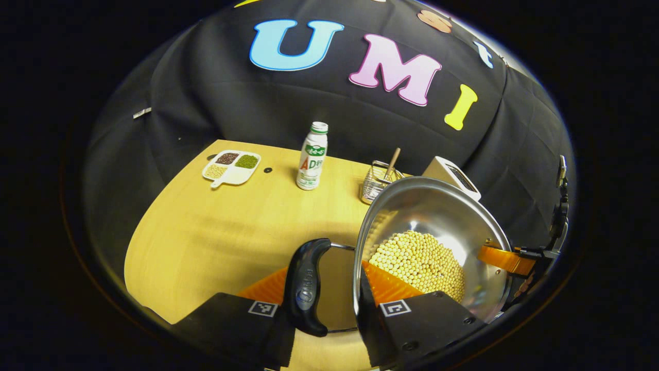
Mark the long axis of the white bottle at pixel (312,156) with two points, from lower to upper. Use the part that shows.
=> (306,190) and (320,121)
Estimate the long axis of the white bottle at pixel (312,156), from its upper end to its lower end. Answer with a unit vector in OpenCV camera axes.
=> [-0.21, 0.81, 0.54]
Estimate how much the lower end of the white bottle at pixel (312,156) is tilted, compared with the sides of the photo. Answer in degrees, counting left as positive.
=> 12
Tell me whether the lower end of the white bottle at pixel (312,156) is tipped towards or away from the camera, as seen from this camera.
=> away
